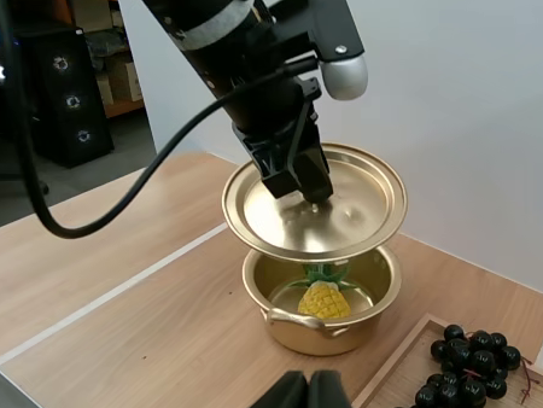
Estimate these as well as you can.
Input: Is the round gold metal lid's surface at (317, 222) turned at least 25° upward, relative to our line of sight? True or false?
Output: True
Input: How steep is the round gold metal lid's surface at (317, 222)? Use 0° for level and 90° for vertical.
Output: 16°
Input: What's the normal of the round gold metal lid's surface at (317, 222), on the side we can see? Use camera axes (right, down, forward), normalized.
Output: (-0.02, -0.69, -0.72)
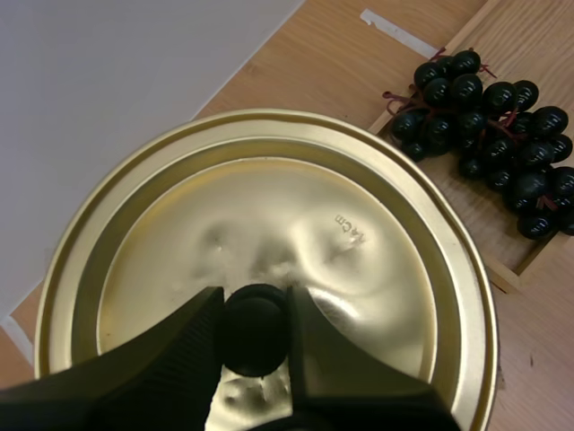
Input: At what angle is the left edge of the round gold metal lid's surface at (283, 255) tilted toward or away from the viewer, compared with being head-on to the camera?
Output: Away from the viewer by 5°
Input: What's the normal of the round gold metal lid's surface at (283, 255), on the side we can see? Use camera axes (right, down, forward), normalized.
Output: (-0.08, -0.10, -0.99)
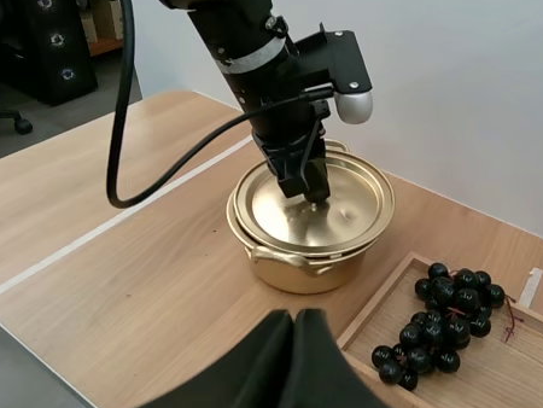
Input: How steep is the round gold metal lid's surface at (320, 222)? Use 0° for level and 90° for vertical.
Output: 0°
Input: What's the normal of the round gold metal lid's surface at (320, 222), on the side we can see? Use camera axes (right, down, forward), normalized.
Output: (-0.02, -0.78, -0.62)
